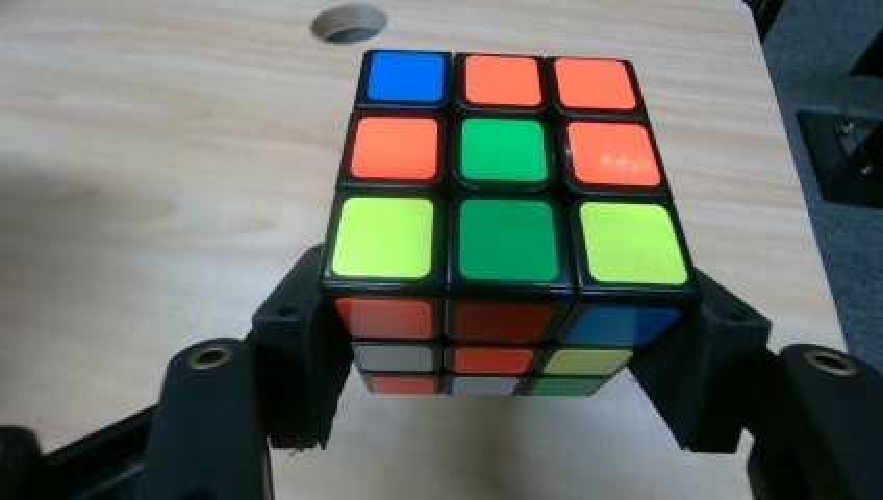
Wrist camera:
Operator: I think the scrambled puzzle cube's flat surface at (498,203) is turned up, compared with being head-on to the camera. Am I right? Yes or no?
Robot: yes
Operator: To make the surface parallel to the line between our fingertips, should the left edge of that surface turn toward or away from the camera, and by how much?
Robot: turn it away from the camera by 1 deg
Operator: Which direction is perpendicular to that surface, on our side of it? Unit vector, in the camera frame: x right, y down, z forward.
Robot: [0.02, -0.48, -0.88]
